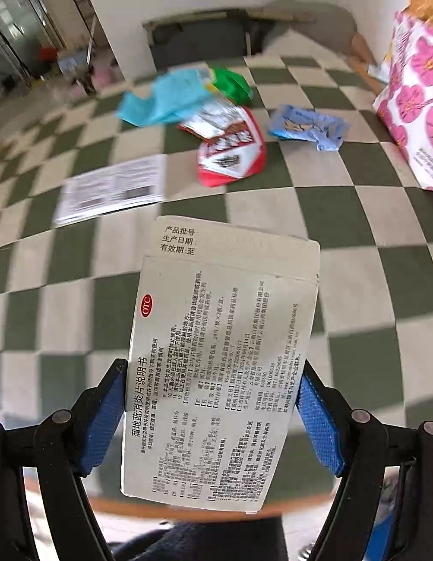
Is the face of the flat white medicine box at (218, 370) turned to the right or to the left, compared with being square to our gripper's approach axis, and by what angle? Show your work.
Normal (right, down, forward): [0.04, -0.10, -0.99]
Fingers: [-0.02, -0.21, 0.98]
Result: right by 1 deg
